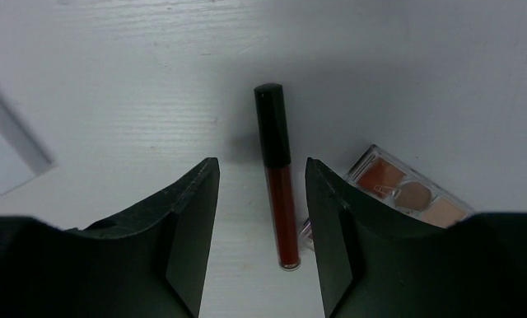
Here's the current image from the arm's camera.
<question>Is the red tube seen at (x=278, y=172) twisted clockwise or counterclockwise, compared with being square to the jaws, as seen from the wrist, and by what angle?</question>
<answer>7 degrees counterclockwise</answer>
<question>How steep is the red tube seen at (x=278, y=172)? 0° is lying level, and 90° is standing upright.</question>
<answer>3 degrees</answer>
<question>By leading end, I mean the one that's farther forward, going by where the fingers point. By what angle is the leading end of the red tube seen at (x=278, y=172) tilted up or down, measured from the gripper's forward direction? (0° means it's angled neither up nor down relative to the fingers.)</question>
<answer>65 degrees up</answer>
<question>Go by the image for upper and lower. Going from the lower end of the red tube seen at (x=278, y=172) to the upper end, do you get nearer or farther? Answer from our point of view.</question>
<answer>nearer</answer>
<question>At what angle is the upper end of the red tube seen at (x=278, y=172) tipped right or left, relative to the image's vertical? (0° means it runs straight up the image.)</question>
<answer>7 degrees left</answer>
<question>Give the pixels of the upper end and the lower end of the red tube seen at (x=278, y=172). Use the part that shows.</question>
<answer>(x=267, y=83) and (x=289, y=270)</answer>
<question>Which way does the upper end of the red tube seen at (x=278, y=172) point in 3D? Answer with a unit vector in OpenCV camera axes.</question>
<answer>[-0.12, -0.85, -0.51]</answer>
